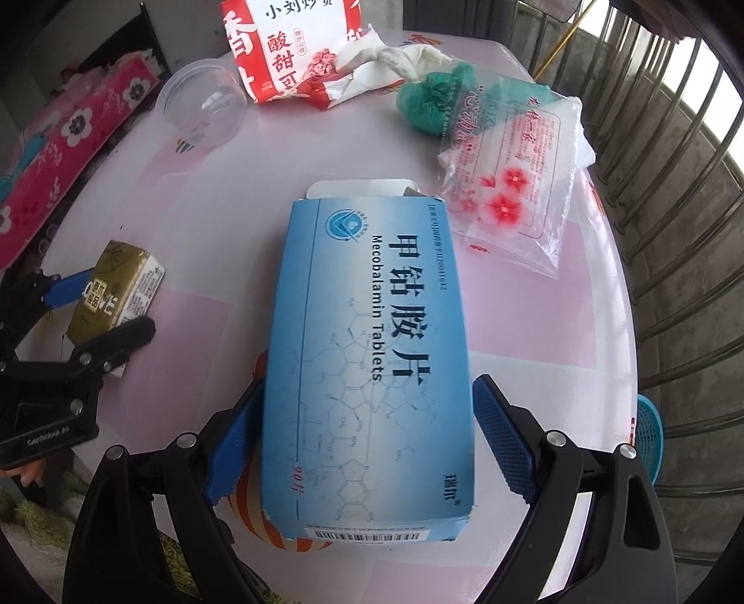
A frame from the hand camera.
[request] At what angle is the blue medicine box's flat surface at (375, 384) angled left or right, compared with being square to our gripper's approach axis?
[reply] Left by 3 degrees.
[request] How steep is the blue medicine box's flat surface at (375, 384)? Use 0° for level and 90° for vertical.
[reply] 3 degrees.
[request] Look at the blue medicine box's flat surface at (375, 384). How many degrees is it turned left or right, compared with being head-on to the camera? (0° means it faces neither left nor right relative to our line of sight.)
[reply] Left by 1 degree.
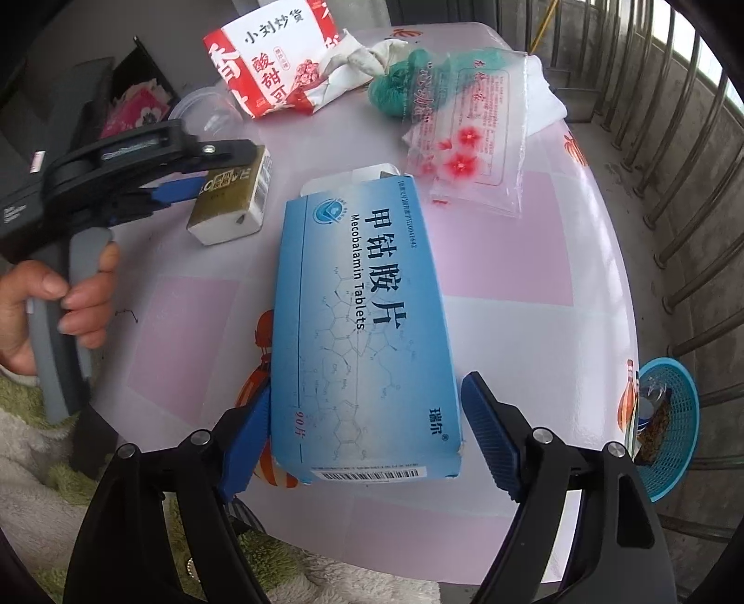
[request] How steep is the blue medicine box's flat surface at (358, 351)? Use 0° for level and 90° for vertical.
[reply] 2 degrees.
